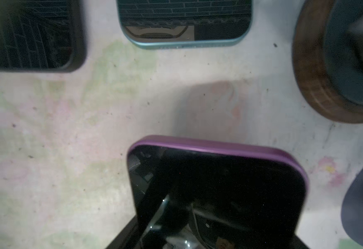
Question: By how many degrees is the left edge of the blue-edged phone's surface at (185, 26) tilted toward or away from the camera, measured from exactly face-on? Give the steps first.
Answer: Normal (right, down, forward): (-0.09, 0.19, -0.98)
Result: Away by 3 degrees.

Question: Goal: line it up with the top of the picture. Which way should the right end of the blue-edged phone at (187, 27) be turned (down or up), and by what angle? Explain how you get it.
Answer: Ends: right (250, 25); left (121, 28)
Result: Turn it down by 1 degree.

